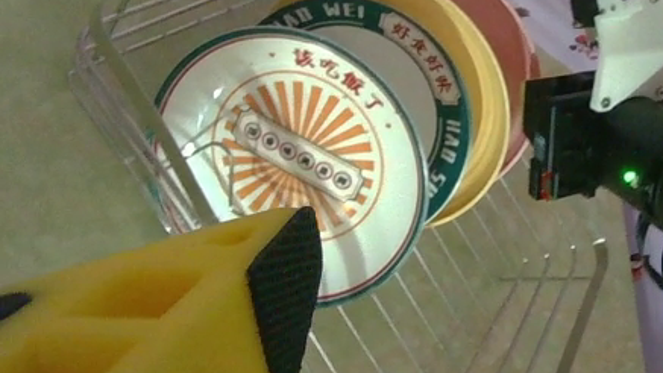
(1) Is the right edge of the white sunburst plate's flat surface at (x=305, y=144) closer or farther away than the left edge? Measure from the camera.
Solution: closer
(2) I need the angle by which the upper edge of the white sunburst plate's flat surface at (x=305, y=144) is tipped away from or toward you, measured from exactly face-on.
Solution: toward by 23°
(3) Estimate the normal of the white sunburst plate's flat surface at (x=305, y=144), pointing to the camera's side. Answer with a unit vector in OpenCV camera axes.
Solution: (-0.36, 0.42, -0.83)
